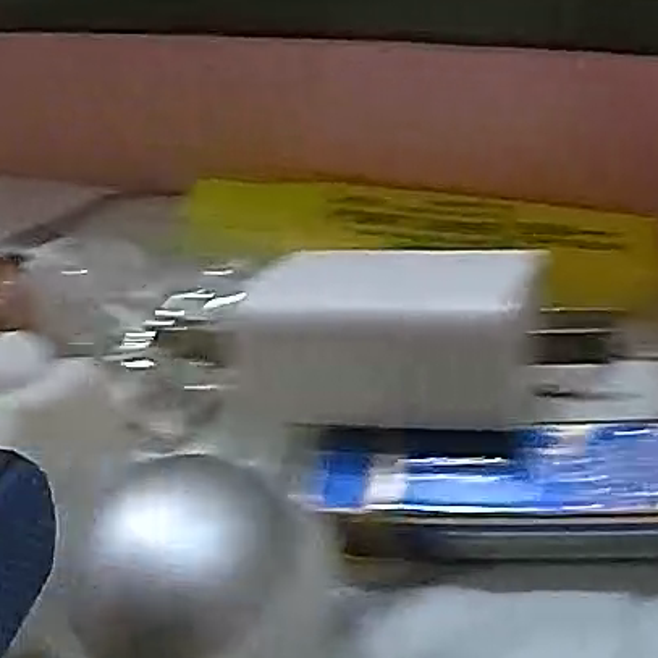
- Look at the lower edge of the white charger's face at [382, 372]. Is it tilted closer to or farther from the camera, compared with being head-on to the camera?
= farther from the camera
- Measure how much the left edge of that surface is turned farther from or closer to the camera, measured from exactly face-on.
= 12° farther from the camera
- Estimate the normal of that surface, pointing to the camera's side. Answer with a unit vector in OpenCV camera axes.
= [-0.24, 0.24, -0.94]
